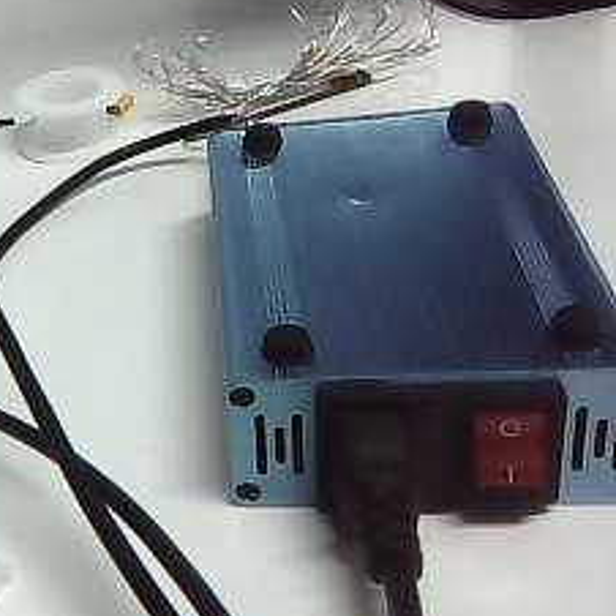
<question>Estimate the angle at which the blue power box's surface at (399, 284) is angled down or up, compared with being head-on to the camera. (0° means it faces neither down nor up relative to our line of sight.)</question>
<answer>Up by 58°.</answer>
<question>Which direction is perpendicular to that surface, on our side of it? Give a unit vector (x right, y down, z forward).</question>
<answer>x=0.00, y=-0.84, z=-0.55</answer>
